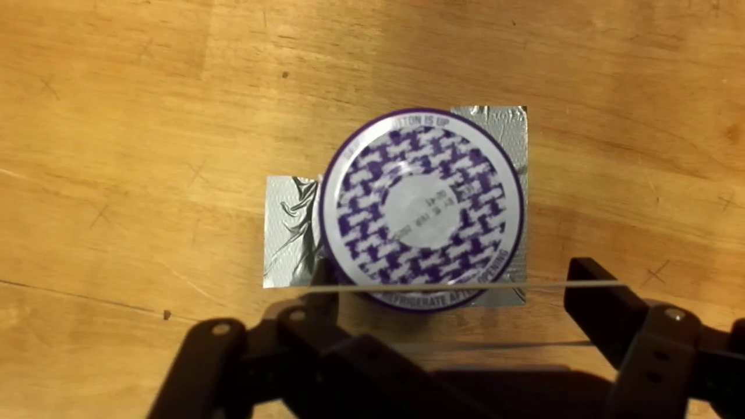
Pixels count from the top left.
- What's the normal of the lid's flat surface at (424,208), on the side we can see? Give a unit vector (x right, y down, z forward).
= (-0.01, -0.02, -1.00)
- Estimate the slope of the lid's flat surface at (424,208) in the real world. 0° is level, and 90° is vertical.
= 0°
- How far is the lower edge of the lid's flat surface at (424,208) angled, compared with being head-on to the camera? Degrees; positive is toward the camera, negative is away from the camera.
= 1
